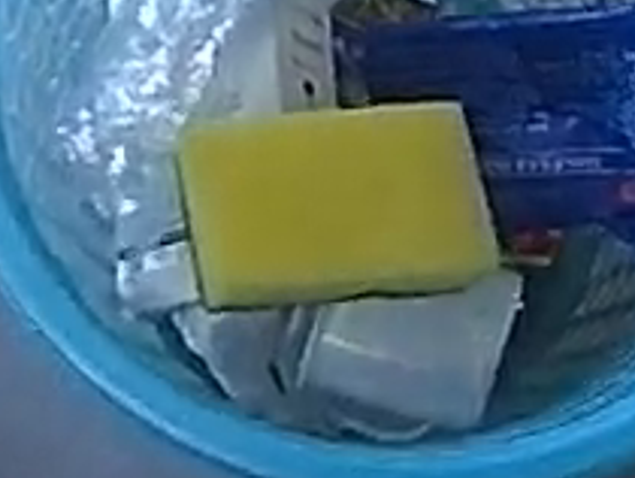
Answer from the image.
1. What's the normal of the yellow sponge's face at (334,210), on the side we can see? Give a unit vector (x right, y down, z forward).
[0.27, -0.23, -0.93]
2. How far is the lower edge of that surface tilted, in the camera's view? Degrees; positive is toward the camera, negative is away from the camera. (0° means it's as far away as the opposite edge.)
15
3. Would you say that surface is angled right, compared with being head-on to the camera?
yes
